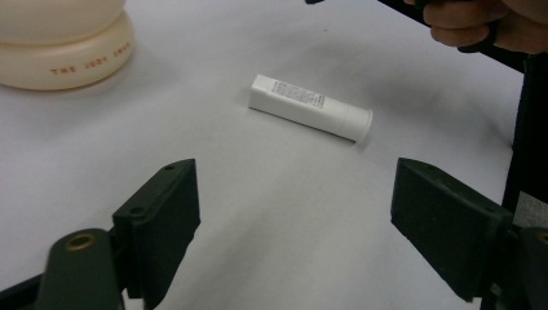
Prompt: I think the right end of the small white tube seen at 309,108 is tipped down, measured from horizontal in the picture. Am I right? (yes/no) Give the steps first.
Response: Ends: right 369,128; left 250,89
Result: Yes.

